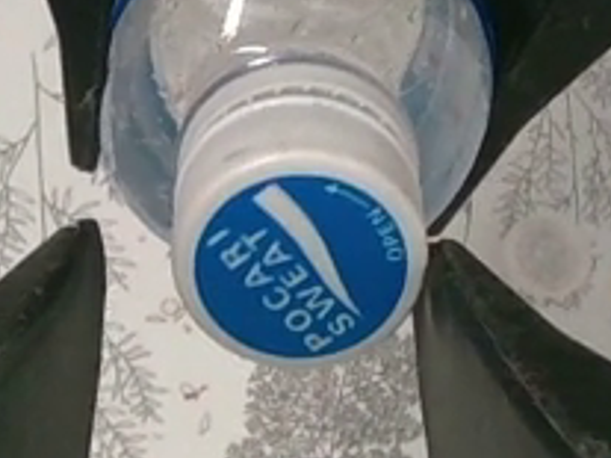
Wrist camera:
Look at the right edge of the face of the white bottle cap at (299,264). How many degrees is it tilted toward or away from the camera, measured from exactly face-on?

Away by 3°.

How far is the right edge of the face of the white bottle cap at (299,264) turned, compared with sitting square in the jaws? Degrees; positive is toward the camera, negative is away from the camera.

-1

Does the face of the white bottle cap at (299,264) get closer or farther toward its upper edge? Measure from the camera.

Closer.

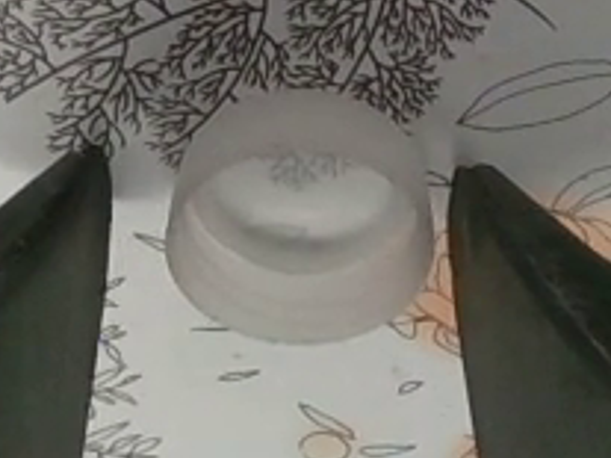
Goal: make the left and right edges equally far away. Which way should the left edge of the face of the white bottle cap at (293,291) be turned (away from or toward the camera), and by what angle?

Turn it toward the camera by 4°.

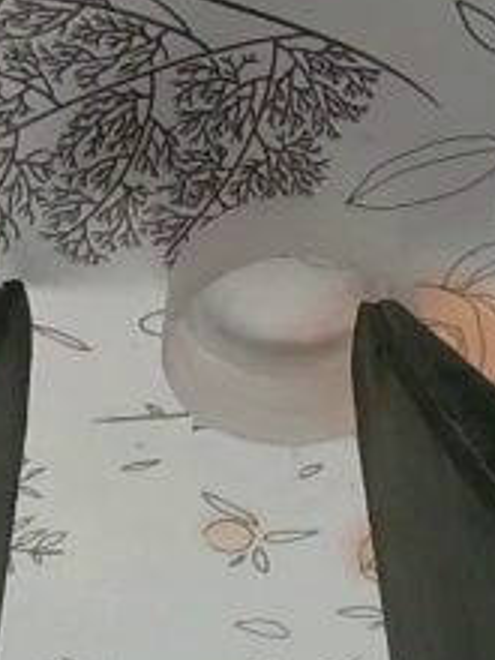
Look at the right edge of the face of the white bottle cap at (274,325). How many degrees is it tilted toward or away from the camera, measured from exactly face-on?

Away by 3°.

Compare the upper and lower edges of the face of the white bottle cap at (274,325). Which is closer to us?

Upper.

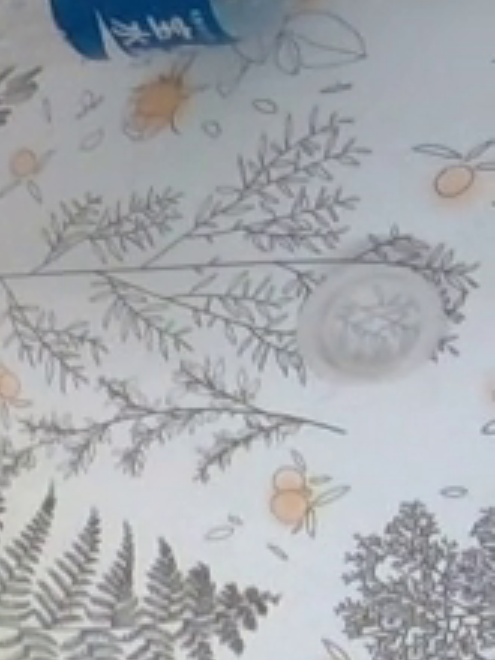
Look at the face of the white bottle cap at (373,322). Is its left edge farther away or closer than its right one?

Farther away.

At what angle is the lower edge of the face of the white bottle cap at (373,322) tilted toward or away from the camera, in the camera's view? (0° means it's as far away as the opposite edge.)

Toward by 4°.

